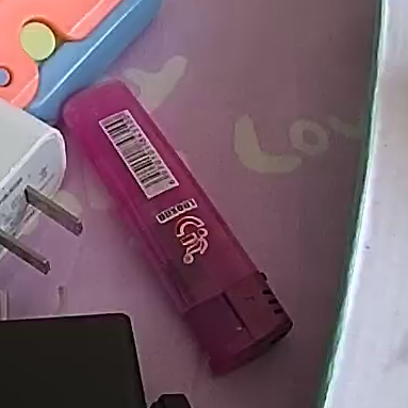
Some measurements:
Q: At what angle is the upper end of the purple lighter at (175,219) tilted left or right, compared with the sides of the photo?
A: 31° left
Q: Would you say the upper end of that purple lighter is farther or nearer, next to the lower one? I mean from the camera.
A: farther
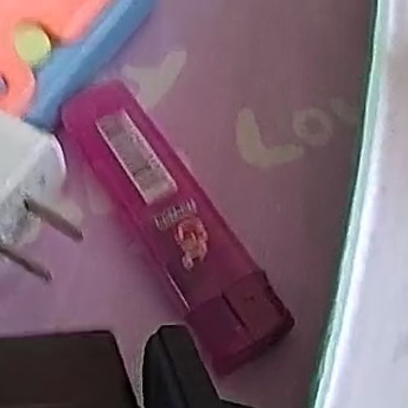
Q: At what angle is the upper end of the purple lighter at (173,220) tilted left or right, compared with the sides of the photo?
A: 35° left
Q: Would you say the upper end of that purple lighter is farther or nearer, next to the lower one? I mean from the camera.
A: farther
